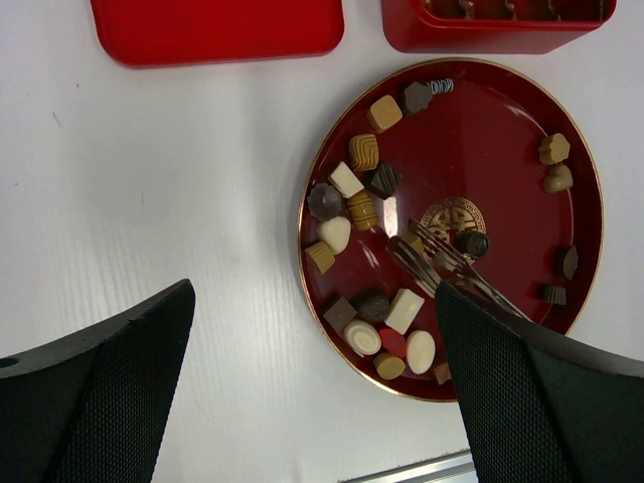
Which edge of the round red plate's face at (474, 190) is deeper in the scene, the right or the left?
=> right
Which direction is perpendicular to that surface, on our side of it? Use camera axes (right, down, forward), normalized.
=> x=0.24, y=0.09, z=-0.97
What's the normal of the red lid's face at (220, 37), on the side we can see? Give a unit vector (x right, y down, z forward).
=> x=0.23, y=0.06, z=-0.97
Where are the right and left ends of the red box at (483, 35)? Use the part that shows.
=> (605, 36) and (379, 34)
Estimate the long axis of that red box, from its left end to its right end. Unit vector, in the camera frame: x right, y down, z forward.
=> x=0.98, y=-0.08, z=0.17
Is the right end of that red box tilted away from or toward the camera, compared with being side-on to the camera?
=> away
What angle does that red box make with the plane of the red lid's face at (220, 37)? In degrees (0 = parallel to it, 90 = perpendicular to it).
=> 3°
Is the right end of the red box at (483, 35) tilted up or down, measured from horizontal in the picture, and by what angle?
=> down by 1°
